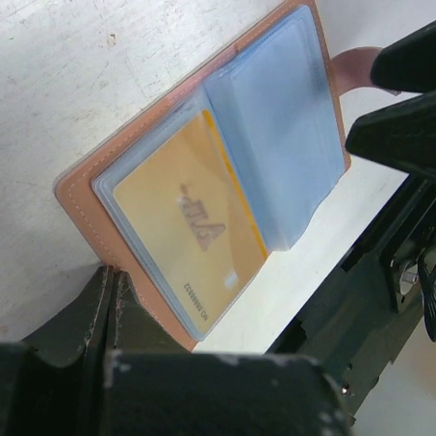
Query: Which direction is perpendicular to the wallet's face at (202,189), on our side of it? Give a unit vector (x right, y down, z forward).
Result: [0.68, 0.15, -0.72]
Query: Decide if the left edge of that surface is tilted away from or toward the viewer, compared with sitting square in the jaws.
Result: toward the viewer
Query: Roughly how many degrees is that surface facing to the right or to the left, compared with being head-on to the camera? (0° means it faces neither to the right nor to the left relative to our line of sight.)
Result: 41 deg to the right
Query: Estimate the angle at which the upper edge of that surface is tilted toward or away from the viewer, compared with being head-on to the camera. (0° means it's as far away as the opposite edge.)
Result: 7 deg toward the viewer
